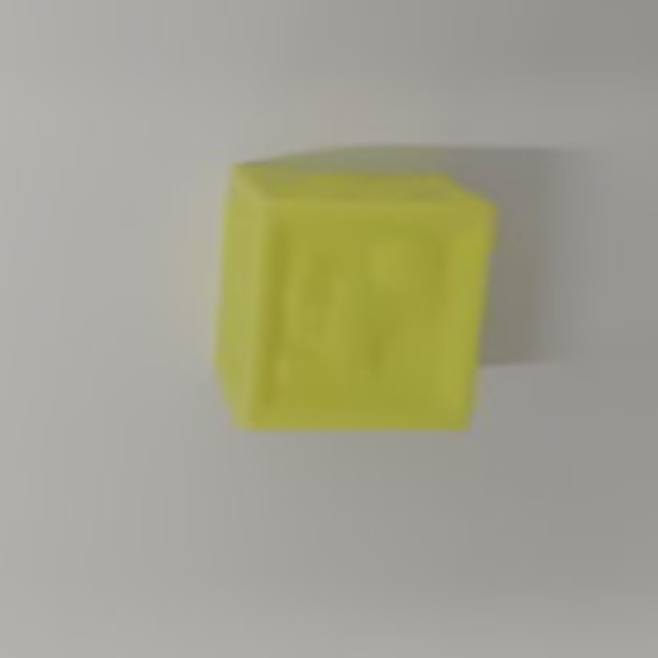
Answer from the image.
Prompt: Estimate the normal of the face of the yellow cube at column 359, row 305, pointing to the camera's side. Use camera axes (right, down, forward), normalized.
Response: (0.21, 0.18, -0.96)

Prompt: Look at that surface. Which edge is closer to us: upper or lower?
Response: The upper edge.

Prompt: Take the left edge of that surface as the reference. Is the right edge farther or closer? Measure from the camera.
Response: Farther.

